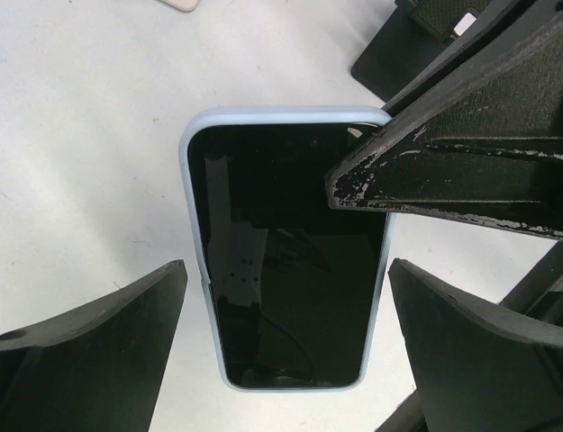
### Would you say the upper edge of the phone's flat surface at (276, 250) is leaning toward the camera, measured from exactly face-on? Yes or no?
Yes

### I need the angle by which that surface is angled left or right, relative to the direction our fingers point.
Right by 1°

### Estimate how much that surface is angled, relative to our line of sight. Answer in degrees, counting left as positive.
2

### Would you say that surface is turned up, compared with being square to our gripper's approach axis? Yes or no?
Yes

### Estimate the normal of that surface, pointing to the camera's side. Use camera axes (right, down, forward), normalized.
[-0.01, 0.50, -0.87]

